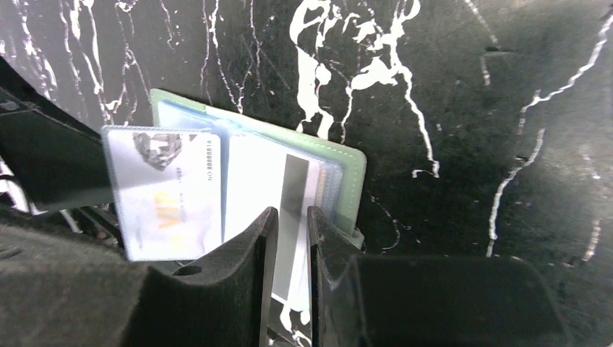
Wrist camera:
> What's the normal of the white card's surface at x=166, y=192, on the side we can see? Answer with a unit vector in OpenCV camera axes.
[0.20, 0.44, -0.87]
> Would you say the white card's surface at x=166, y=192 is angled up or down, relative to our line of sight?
Down
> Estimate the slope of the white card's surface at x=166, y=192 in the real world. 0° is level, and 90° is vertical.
45°
